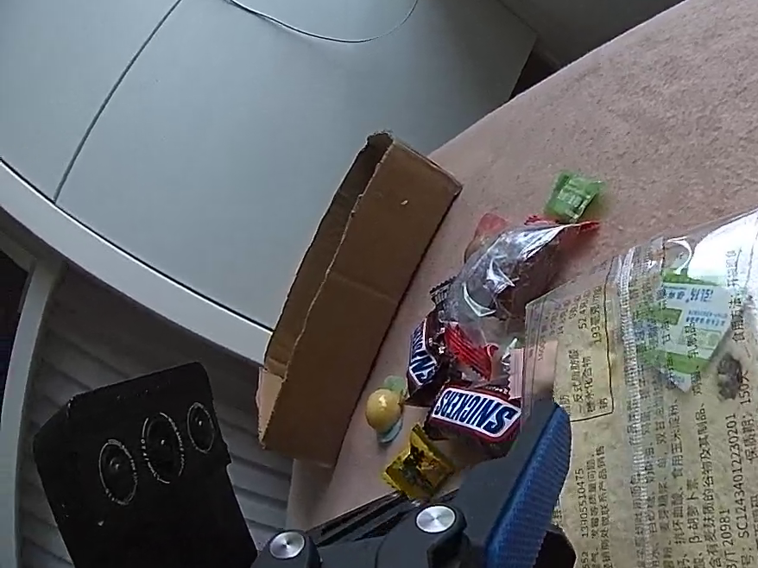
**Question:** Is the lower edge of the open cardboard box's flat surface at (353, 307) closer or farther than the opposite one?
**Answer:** Farther.

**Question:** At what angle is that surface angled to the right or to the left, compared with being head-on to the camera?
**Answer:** 12 deg to the right.

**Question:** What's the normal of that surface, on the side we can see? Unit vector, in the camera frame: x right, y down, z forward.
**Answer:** x=0.24, y=0.26, z=-0.93

